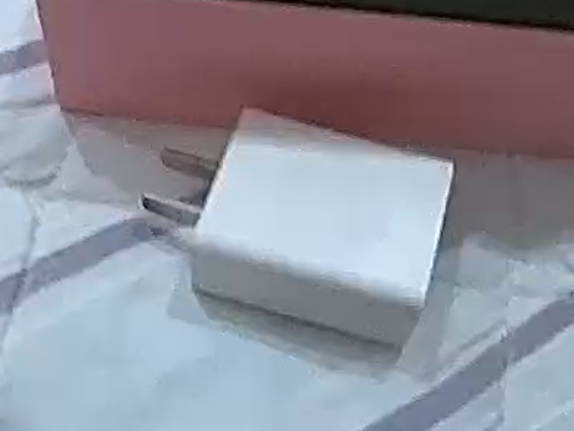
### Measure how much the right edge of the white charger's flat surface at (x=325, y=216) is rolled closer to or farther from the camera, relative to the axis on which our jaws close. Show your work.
Normal (right, down, forward): (0.07, -0.49, -0.87)
Line between the fingertips: (1.00, 0.00, 0.05)
Result: farther from the camera by 2°

